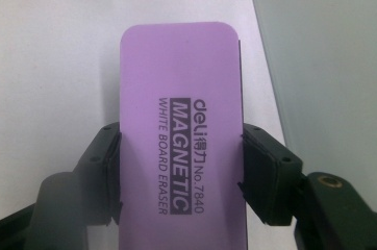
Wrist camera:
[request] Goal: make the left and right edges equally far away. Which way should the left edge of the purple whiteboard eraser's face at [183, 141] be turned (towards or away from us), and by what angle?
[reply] turn it away from us by 3°
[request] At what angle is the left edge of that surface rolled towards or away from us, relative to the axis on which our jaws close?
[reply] away by 4°
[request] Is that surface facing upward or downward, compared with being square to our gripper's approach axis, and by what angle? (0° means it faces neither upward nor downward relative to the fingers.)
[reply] up by 20°
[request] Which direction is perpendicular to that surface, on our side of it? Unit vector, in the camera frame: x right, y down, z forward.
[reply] x=0.07, y=-0.05, z=-1.00
